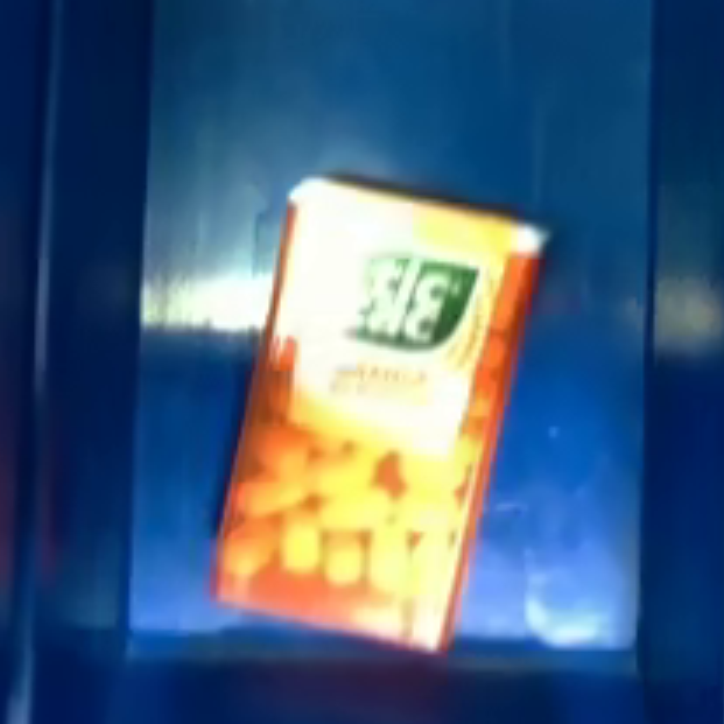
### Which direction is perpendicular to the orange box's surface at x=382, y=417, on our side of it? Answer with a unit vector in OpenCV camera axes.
(-0.09, 0.19, -0.98)

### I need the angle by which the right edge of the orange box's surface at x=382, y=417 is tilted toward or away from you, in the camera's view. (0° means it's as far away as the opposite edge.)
4° toward me.

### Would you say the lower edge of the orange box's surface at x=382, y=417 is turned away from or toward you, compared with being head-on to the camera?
Away from me.

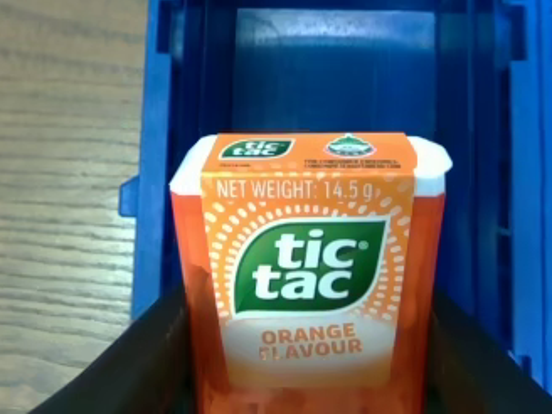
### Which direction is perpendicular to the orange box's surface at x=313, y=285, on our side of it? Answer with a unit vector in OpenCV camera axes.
(-0.07, 0.46, -0.89)

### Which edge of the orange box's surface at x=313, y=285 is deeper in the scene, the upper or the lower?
The lower edge.

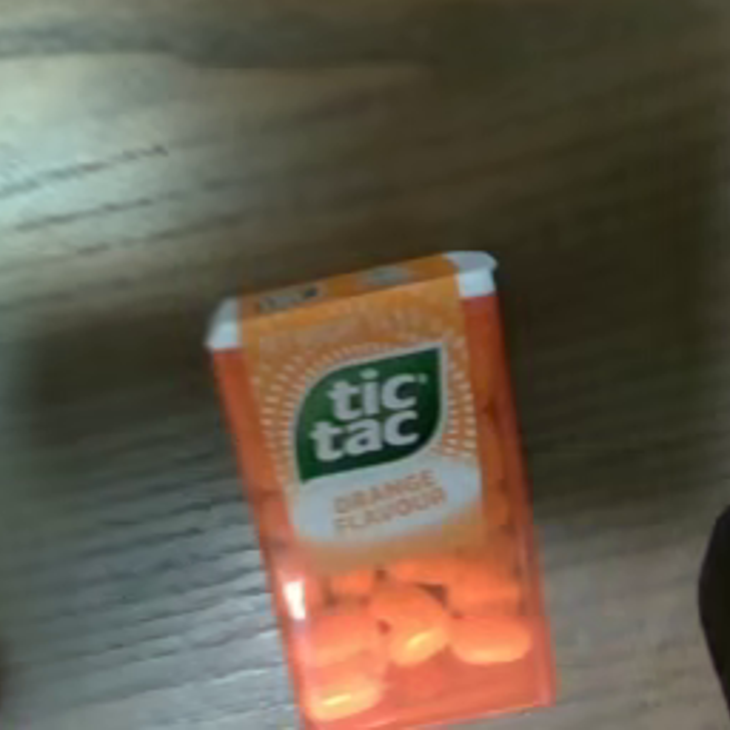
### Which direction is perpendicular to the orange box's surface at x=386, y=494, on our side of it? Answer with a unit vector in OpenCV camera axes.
(0.15, 0.27, -0.95)

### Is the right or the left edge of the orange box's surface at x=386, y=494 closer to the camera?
The left edge.

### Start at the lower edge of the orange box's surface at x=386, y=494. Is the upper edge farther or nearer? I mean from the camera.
Nearer.

